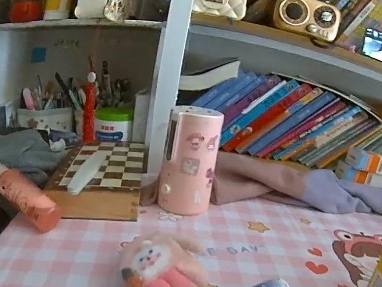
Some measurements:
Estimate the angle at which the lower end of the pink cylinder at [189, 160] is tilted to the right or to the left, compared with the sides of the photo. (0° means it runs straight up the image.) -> left by 8 degrees
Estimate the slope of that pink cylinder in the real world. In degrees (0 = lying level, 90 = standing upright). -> 89 degrees
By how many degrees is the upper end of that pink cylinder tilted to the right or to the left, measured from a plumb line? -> left by 1 degree
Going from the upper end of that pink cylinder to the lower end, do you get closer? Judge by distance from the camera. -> no
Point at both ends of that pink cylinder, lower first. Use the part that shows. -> [183, 214] and [197, 107]
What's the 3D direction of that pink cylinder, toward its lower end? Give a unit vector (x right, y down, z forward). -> (-0.12, 0.96, 0.25)
